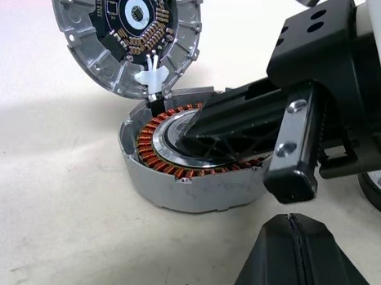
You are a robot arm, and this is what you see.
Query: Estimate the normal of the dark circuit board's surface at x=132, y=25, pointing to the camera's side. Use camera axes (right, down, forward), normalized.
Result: x=0.67, y=0.25, z=-0.70
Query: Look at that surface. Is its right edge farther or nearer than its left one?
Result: Farther.
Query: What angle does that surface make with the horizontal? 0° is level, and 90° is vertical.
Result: 82°.
